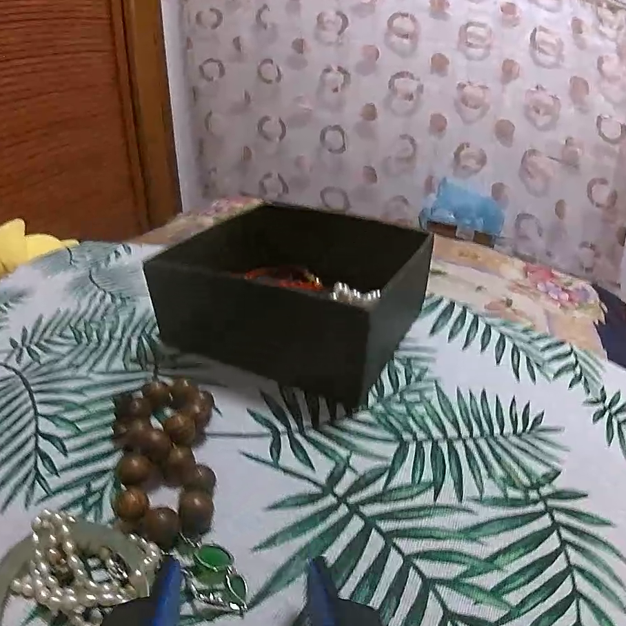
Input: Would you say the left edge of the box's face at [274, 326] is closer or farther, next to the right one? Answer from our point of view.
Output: farther
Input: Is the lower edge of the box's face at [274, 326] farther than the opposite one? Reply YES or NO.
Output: YES
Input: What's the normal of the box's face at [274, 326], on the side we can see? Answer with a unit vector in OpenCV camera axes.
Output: x=-0.45, y=0.45, z=-0.78
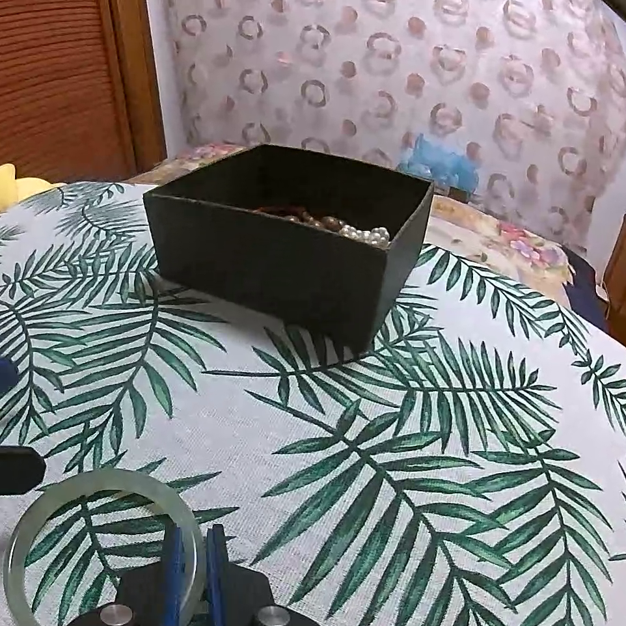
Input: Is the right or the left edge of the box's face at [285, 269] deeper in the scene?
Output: left
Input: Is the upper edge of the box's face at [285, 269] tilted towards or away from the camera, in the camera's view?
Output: towards
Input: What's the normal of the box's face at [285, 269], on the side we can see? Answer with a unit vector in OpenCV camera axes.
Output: x=-0.43, y=0.53, z=-0.73
